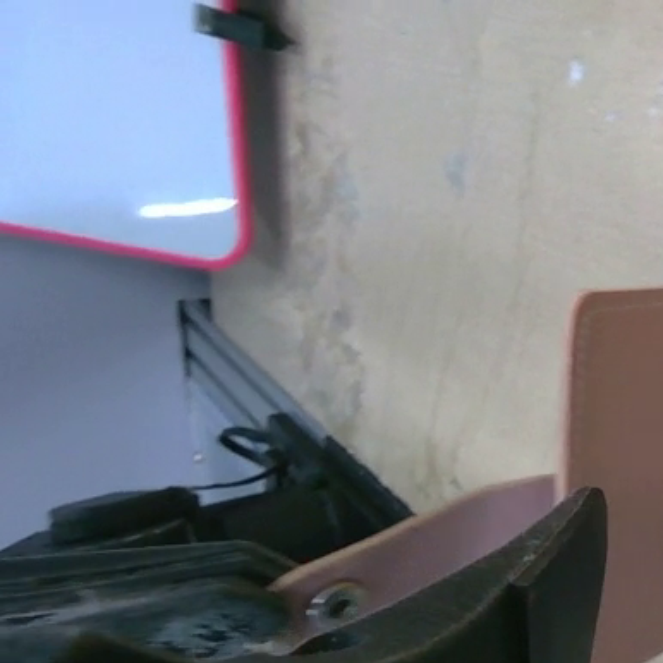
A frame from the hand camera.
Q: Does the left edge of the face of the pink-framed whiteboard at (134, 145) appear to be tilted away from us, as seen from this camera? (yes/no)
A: Yes.
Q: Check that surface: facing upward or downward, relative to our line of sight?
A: Down.
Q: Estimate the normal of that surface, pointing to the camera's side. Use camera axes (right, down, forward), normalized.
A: x=-0.36, y=0.40, z=-0.85
